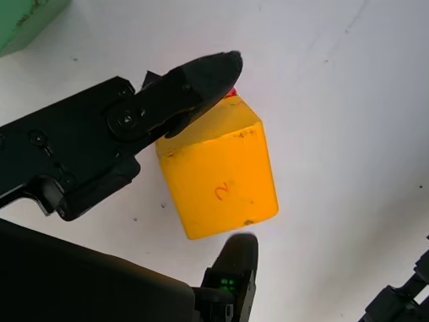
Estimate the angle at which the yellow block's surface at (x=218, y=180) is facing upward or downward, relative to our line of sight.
Down by 27 degrees.
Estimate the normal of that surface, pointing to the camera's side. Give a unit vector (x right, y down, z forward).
(0.16, 0.40, -0.90)
